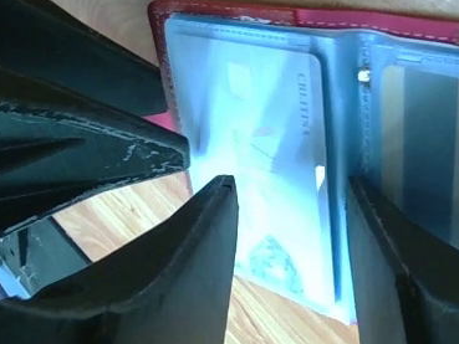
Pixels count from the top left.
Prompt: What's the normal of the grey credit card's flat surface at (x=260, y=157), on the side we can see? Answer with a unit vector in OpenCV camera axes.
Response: [-0.67, 0.41, -0.62]

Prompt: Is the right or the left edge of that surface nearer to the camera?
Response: right

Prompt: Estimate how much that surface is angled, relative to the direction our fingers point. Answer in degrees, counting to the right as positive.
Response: -38

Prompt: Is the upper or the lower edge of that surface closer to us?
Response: upper

